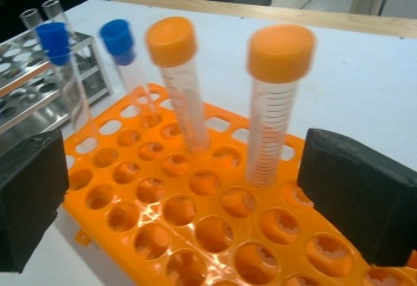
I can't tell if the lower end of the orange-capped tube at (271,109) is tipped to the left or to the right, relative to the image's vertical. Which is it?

left

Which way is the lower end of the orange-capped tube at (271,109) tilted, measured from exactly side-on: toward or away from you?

away

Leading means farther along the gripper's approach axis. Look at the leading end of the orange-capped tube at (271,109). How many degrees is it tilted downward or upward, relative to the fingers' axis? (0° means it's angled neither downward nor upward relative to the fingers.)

57° down

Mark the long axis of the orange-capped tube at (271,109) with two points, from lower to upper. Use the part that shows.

(258,186) and (285,24)

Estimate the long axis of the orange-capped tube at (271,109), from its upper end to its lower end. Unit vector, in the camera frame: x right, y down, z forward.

(0.06, 0.62, 0.78)

